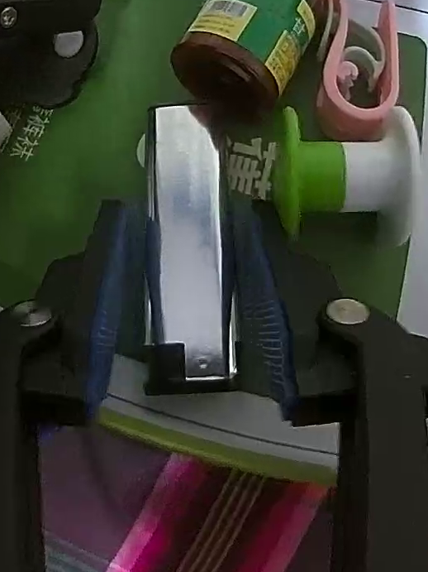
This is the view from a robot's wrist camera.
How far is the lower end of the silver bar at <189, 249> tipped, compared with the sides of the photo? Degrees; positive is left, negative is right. -2
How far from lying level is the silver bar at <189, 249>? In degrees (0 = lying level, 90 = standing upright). 2 deg.
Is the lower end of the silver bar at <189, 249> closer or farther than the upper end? Closer.
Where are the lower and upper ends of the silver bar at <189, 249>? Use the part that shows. <195, 391> and <184, 105>
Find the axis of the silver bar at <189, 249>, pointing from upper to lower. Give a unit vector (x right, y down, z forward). [0.05, 0.97, -0.23]
